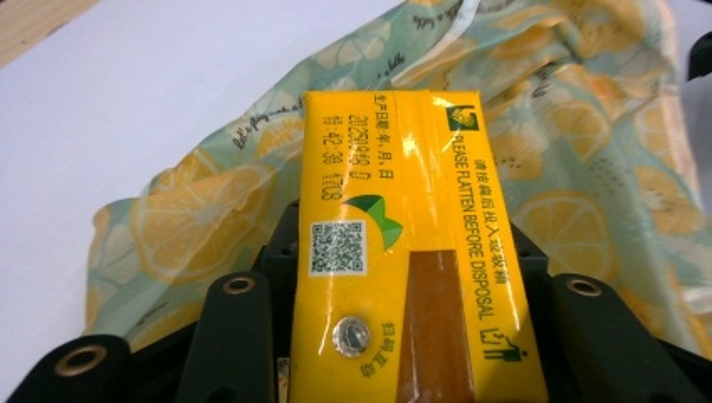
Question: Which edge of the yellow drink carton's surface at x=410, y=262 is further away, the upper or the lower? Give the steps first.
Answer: Normal (right, down, forward): [0.06, -0.41, -0.91]
Result: upper

